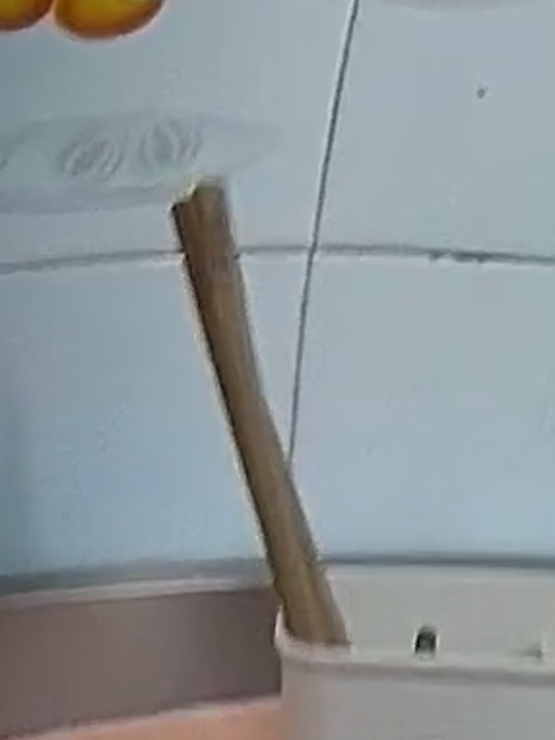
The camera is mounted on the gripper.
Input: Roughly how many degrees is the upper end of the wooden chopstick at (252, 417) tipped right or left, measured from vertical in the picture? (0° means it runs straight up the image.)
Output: 15° left
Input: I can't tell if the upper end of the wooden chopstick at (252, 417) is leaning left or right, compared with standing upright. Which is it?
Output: left
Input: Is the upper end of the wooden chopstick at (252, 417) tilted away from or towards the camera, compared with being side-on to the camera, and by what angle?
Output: 15° towards
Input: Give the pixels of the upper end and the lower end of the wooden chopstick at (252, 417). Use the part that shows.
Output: (194, 185) and (320, 652)
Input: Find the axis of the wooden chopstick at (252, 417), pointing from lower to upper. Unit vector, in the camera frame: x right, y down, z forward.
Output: (-0.27, -0.94, -0.22)
